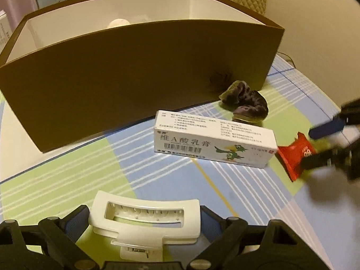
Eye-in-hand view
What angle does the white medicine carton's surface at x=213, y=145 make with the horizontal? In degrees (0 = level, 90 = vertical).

89 deg

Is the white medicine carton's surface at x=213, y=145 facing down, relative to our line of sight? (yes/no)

yes

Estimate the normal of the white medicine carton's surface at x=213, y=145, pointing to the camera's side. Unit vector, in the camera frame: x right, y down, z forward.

(-0.09, 0.76, -0.64)

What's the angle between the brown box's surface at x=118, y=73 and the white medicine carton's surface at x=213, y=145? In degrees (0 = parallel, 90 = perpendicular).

33 deg

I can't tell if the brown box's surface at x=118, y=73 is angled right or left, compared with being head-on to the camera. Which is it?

right

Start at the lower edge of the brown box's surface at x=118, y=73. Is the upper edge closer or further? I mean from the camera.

closer

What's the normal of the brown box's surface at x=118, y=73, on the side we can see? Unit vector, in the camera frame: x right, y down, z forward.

(0.46, 0.73, -0.51)

